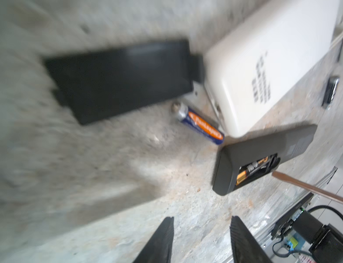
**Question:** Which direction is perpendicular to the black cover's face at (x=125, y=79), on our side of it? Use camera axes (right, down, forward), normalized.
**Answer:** [0.38, 0.41, -0.83]

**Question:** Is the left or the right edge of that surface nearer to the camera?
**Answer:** left

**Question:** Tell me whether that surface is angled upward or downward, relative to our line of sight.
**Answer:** down

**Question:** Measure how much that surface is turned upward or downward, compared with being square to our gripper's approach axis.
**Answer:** 6 degrees down

